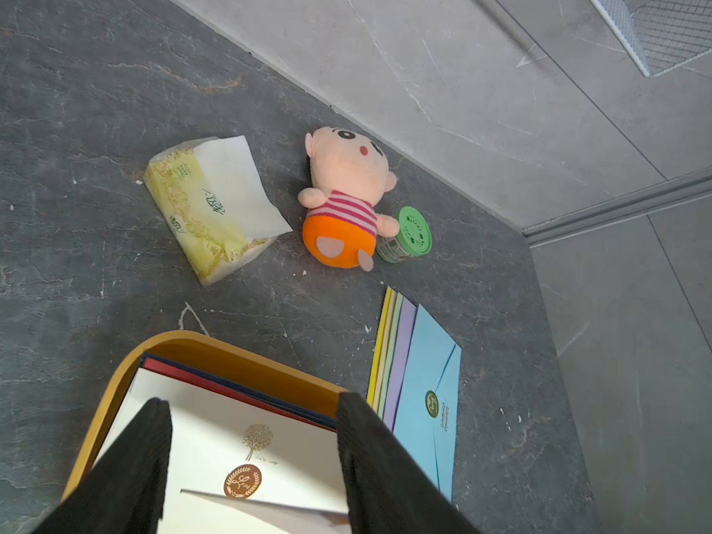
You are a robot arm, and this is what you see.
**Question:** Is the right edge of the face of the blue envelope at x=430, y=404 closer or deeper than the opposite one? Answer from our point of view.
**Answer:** Deeper

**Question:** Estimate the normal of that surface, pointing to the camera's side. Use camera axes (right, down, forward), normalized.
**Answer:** x=0.71, y=-0.28, z=-0.65

